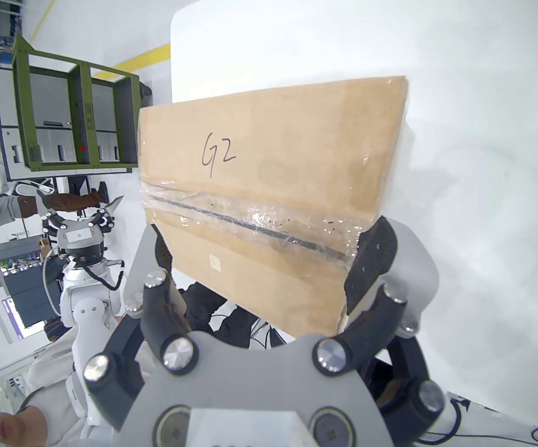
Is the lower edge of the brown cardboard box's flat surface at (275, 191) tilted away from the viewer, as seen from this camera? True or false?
true
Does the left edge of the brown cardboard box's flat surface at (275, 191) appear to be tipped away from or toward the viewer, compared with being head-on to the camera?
away
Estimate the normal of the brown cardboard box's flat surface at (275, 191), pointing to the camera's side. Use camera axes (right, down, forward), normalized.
[-0.54, 0.29, -0.79]
